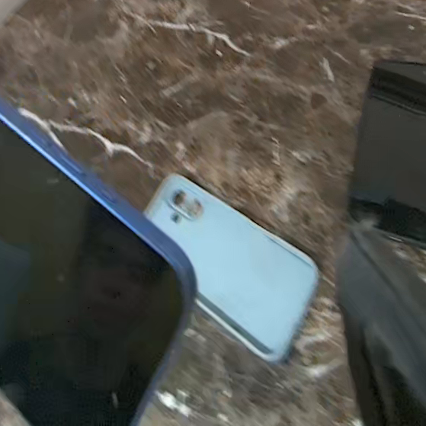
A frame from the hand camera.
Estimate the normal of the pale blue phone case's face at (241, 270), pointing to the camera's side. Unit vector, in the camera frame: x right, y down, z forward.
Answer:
(-0.28, -0.41, -0.87)
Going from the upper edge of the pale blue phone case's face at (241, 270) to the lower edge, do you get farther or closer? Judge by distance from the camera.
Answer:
Closer
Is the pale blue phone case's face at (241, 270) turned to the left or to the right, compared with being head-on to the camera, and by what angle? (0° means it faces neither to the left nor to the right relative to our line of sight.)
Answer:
Left by 15 degrees
